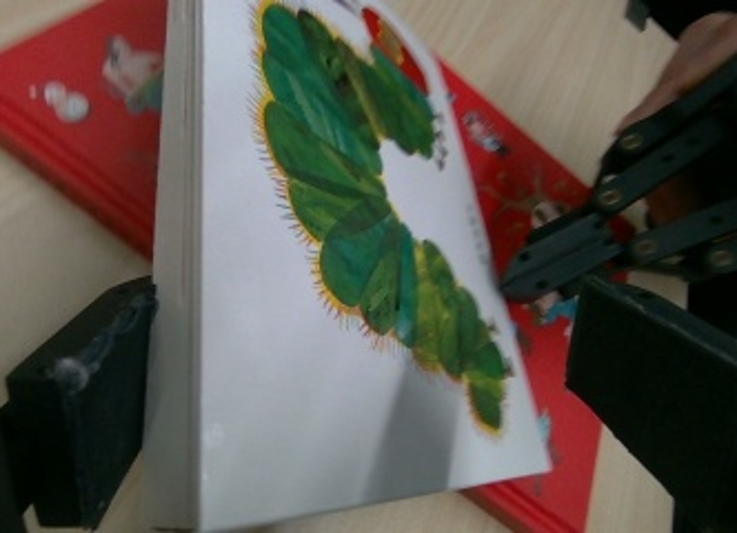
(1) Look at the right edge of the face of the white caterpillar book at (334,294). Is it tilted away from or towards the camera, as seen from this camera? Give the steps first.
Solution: Normal (right, down, forward): x=0.74, y=-0.36, z=-0.57
Result: away
